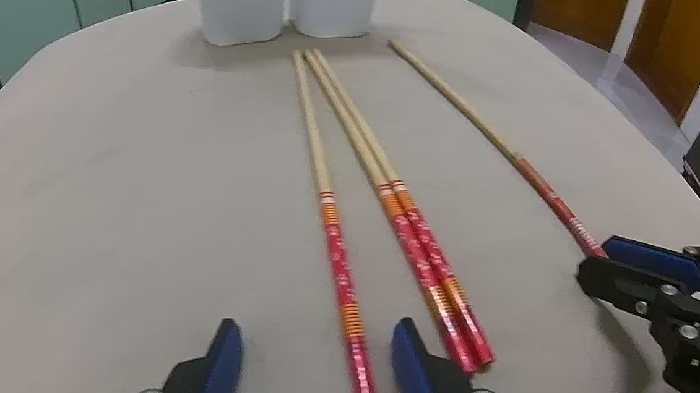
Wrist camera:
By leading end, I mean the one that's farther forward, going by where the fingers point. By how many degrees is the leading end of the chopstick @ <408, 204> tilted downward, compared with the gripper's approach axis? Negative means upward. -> -36
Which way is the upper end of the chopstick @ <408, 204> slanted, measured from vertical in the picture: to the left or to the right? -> left
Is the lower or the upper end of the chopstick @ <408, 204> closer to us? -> lower
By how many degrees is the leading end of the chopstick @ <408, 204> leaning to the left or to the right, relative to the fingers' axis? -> 17 degrees left
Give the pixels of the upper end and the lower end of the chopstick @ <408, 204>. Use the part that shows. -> <314, 50> and <488, 365>
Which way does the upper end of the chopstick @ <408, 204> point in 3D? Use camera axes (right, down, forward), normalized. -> (-0.30, -0.69, 0.66)
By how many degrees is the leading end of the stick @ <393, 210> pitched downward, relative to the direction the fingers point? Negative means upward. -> -36
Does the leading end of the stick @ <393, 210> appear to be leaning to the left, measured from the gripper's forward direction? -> yes
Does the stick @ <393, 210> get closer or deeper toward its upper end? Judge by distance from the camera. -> deeper
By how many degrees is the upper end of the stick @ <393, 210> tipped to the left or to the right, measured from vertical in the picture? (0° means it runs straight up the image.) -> 26 degrees left
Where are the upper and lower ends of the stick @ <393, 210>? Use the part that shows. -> <307, 51> and <467, 374>
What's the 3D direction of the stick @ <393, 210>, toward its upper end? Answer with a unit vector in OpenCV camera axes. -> (-0.29, -0.69, 0.66)
